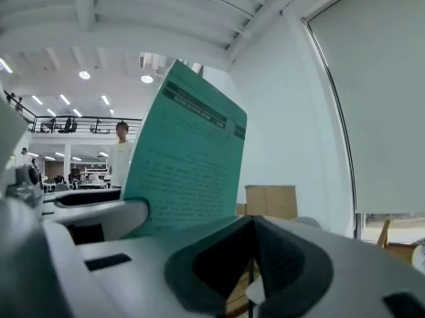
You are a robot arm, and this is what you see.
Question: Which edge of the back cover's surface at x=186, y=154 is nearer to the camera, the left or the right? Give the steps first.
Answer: Normal (right, down, forward): [0.49, -0.03, -0.87]
Result: left

